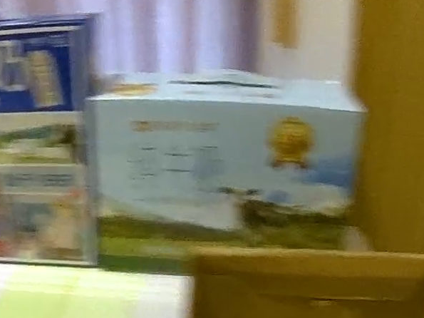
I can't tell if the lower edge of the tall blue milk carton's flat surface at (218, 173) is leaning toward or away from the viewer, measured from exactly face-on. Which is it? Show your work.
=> Normal (right, down, forward): (-0.01, 0.33, -0.94)
Result: away from the viewer
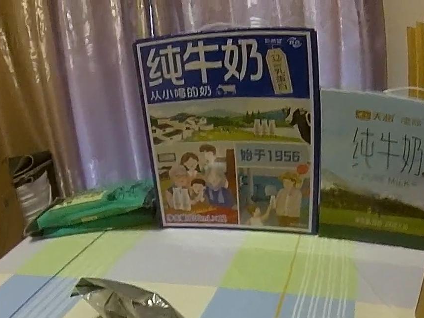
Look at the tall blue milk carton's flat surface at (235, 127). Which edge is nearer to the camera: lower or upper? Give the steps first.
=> Normal (right, down, forward): (-0.22, 0.23, -0.95)
Result: the upper edge
